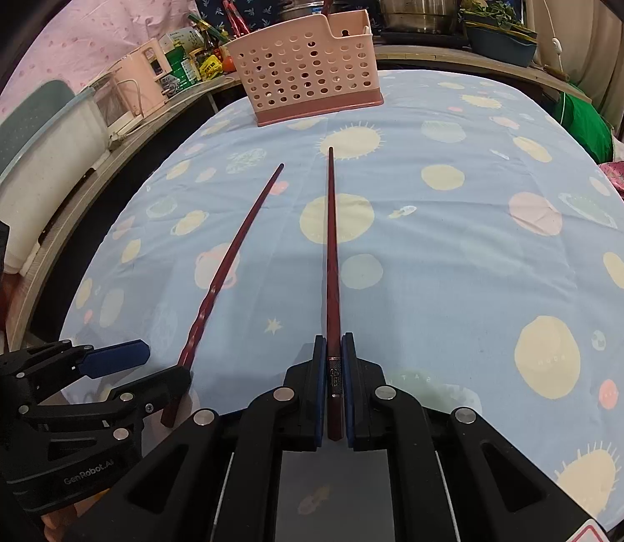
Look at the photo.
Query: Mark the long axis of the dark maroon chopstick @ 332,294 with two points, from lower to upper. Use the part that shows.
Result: 335,440 and 330,147
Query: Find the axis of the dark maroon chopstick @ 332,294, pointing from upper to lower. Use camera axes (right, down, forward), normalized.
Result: (-0.03, 0.81, -0.58)
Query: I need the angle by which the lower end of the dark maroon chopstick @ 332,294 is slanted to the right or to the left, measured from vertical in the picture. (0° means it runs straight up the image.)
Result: Right by 1 degree.
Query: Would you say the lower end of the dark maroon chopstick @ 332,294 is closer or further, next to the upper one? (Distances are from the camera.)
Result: Closer.
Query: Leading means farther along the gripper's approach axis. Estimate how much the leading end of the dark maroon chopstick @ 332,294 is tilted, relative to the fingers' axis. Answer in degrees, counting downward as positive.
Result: -42
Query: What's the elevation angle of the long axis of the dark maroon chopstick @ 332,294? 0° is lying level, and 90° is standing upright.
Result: 1 degree.
